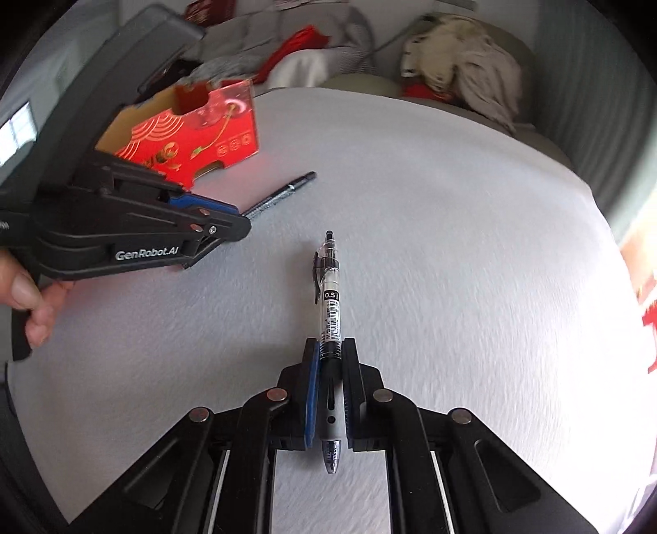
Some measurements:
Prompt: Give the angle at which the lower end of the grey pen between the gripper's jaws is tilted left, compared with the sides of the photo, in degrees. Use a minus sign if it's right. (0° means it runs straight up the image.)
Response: -2

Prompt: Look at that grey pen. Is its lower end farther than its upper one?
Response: No

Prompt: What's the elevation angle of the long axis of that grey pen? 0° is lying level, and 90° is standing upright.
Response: 2 degrees

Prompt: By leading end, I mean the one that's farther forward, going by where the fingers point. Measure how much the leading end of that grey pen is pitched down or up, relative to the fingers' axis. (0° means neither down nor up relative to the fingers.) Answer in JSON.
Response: {"direction": "up", "degrees": 42}

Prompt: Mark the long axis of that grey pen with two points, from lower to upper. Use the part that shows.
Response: x=333, y=473 and x=326, y=231

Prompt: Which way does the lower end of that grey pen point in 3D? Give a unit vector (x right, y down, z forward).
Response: x=0.02, y=0.81, z=-0.59

